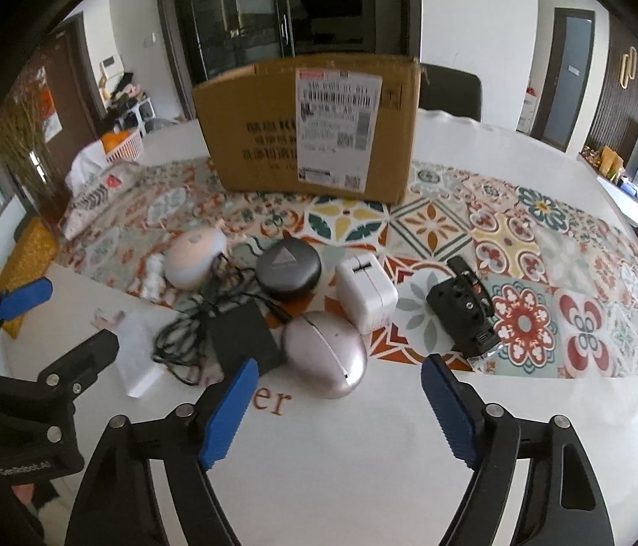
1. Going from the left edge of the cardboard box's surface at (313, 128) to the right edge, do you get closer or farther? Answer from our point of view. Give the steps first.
Normal (right, down, forward): (-0.28, 0.78, -0.55)
Result: Closer.
